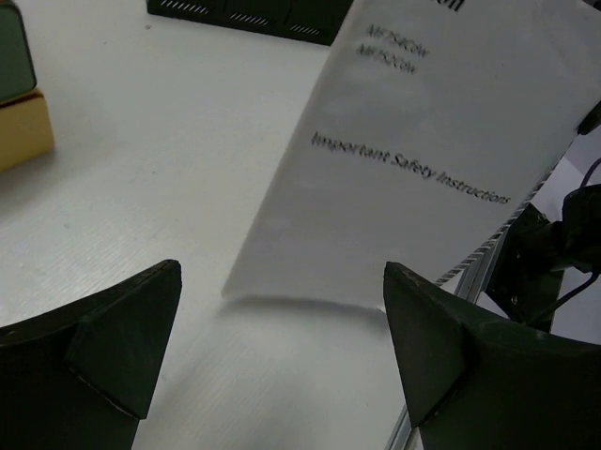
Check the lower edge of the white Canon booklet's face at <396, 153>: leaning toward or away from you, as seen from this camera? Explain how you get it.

Normal (right, down, forward): (0.04, 0.76, -0.65)
Result: Away from me

